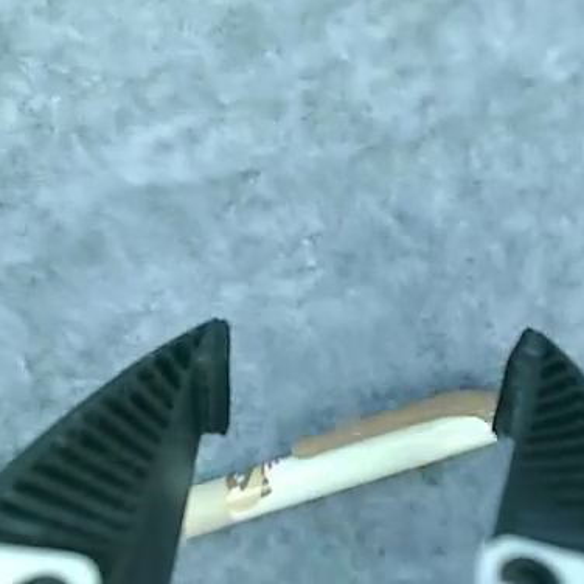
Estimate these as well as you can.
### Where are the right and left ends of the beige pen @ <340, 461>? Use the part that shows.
<498, 404> and <180, 520>

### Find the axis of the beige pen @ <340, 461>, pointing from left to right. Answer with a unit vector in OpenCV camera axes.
x=0.90, y=-0.38, z=-0.22

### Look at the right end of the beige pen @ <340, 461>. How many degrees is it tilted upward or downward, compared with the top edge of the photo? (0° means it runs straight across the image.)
20° up

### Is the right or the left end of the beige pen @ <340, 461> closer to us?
Right

